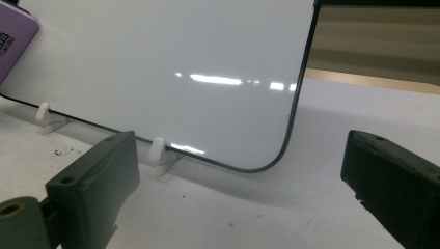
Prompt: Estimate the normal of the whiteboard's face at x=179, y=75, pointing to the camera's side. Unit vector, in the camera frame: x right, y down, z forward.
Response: x=-0.33, y=-0.13, z=-0.93

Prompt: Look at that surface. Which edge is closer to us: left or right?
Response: Right

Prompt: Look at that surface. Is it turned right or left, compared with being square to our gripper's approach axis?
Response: Left

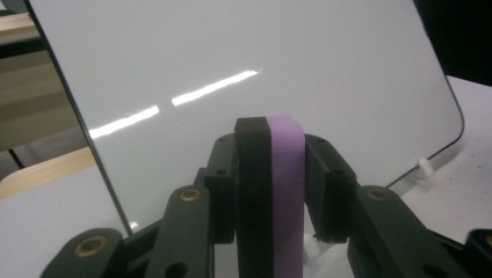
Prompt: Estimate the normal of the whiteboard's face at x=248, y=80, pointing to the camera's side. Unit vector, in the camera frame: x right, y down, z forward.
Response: x=0.31, y=-0.14, z=-0.94

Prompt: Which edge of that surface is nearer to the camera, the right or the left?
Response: Left

